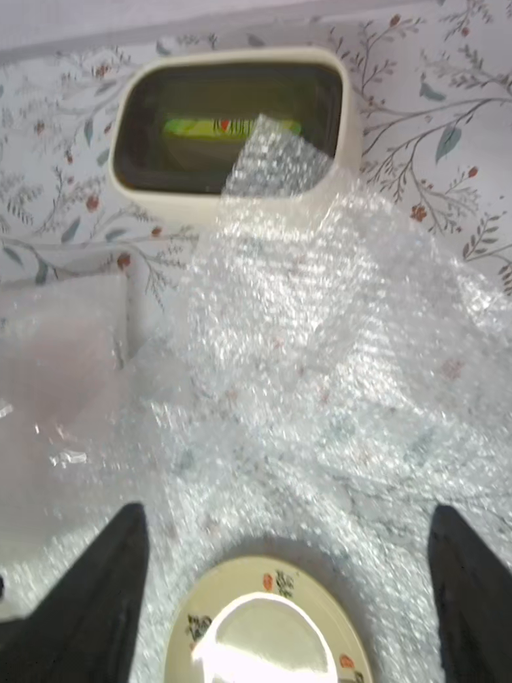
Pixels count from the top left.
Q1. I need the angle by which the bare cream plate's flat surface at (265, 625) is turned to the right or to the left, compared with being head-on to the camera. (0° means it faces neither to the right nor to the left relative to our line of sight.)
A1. 21 degrees to the left

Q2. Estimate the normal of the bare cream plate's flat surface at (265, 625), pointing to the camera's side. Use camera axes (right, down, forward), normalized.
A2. [-0.36, -0.08, -0.93]

